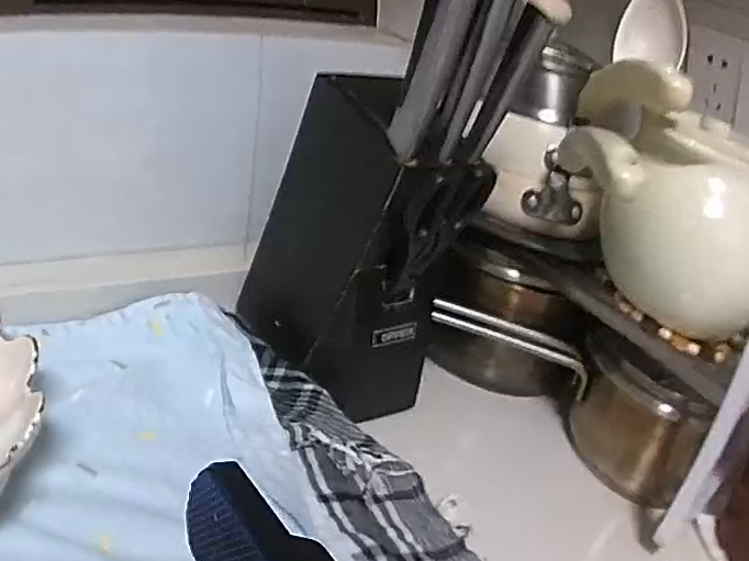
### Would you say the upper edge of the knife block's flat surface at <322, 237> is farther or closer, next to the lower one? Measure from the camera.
closer

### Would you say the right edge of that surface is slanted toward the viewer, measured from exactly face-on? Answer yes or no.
yes

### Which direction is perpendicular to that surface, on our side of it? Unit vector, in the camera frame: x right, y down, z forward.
x=-0.75, y=0.12, z=-0.65

